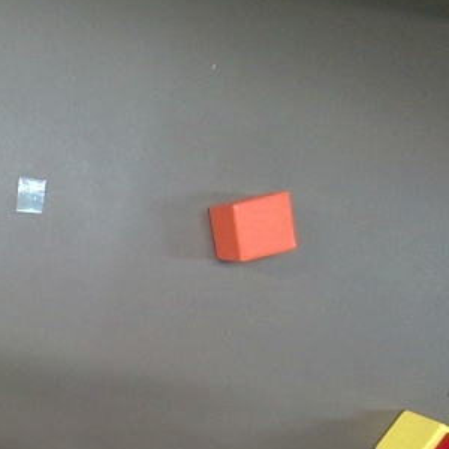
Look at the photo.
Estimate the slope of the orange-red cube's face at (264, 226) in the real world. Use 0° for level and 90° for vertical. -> 2°
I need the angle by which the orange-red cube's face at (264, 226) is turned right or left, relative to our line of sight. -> 26° right
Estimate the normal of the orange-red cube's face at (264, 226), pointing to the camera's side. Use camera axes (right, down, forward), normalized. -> (0.39, -0.01, -0.92)
